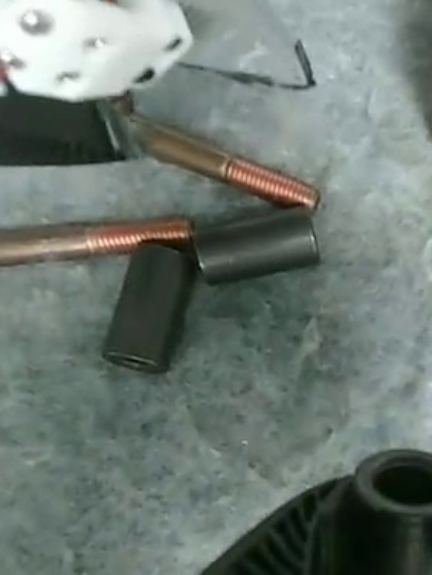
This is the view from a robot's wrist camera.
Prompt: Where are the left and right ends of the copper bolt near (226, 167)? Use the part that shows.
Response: (125, 127) and (318, 204)

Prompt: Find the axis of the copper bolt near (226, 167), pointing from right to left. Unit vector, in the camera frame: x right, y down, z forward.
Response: x=-0.89, y=-0.35, z=0.30

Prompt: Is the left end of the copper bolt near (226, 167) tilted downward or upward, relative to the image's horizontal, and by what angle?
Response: Up by 22 degrees.

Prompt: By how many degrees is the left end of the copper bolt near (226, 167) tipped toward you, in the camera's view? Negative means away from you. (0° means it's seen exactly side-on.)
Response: -20

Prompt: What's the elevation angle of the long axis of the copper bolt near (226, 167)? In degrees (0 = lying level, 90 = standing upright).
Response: 2 degrees.

